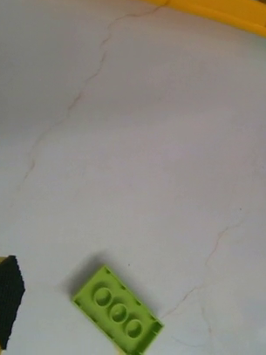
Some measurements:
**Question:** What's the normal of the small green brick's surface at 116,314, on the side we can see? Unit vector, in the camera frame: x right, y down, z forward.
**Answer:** [0.28, -0.14, -0.95]

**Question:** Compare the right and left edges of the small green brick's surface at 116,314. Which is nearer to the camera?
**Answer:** The left edge.

